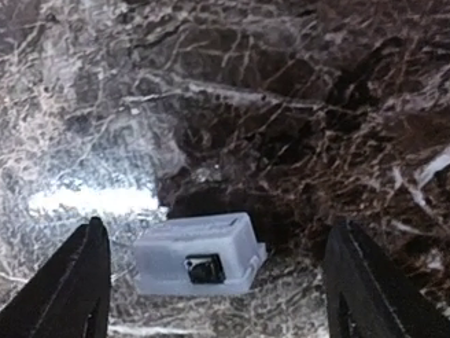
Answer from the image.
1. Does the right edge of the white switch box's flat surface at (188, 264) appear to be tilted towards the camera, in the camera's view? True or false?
True.
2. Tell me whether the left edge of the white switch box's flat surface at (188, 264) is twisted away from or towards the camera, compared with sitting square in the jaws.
Away.
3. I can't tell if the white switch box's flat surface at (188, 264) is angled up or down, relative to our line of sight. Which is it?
Down.
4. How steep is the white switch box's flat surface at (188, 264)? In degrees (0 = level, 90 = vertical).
5°.
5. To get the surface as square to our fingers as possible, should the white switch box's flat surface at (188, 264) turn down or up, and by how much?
Turn it 26° down.
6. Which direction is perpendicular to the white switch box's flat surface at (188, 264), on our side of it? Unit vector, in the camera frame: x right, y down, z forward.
(-0.30, 0.31, -0.90)
